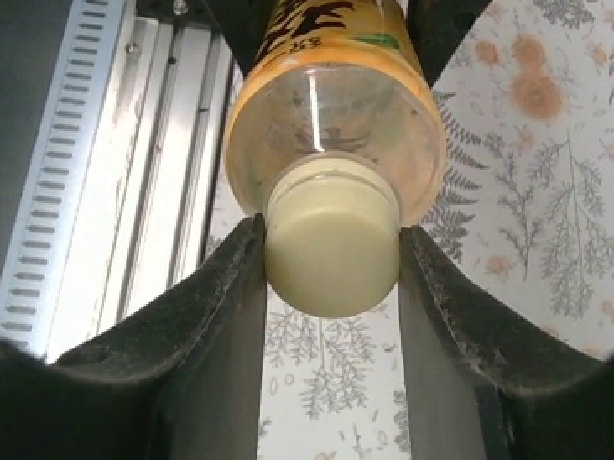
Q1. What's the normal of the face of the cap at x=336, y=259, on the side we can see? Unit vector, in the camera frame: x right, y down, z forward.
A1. x=-0.01, y=0.51, z=-0.86

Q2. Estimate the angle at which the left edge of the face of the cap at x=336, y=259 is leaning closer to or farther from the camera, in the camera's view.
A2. Closer by 2°.

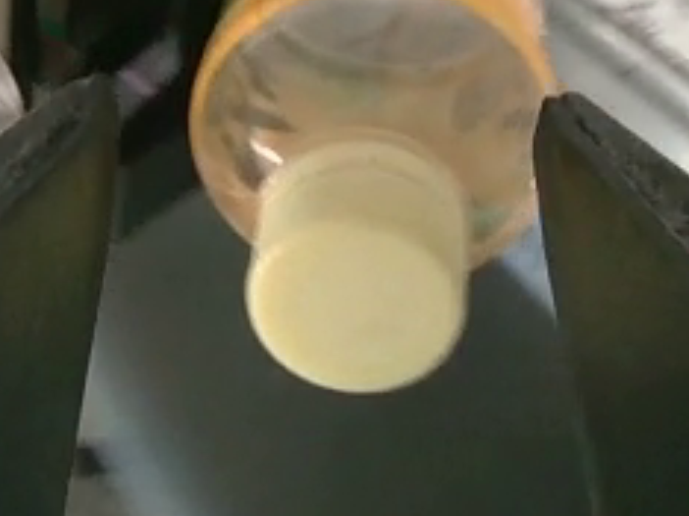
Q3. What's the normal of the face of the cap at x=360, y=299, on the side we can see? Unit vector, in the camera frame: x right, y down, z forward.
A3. x=-0.07, y=0.48, z=-0.87

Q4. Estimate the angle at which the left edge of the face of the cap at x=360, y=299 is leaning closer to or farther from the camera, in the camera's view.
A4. Farther by 4°.

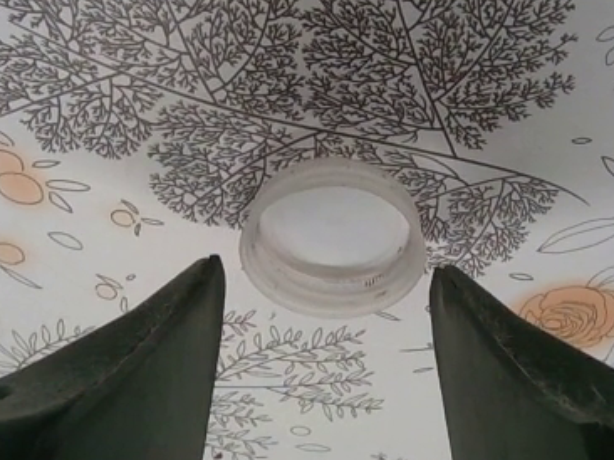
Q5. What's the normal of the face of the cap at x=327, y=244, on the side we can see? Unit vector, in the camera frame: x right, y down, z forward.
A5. x=-0.07, y=0.67, z=-0.74

